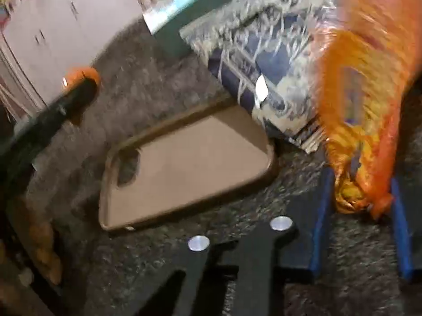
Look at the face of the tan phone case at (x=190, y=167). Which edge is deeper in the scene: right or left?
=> The left edge
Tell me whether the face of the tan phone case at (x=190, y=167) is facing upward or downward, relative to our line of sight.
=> Upward
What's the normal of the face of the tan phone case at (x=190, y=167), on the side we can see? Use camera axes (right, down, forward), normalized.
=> [-0.53, -0.54, -0.66]
